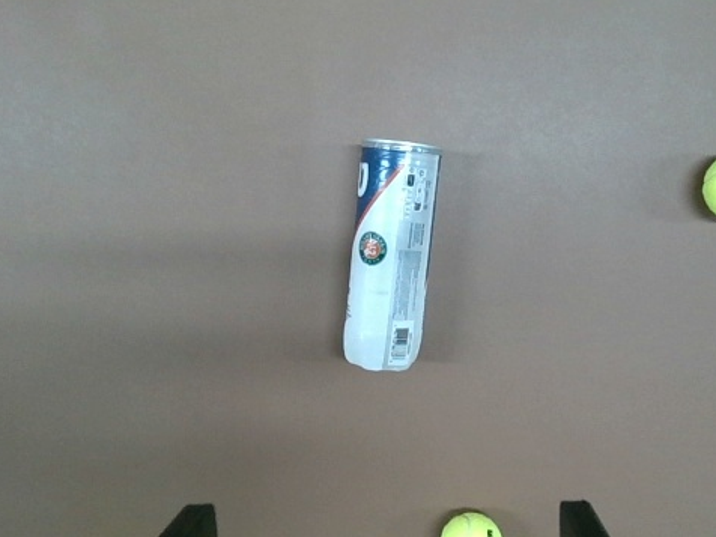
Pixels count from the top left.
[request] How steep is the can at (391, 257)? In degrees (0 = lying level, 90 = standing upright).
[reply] 1°.
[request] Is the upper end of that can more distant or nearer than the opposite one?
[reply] Nearer.
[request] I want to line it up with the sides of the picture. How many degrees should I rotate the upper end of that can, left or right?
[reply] Turn it 6° left.
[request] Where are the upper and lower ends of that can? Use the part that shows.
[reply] (402, 141) and (380, 371)
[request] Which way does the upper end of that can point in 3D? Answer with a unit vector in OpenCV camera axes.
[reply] [0.09, -0.98, -0.19]
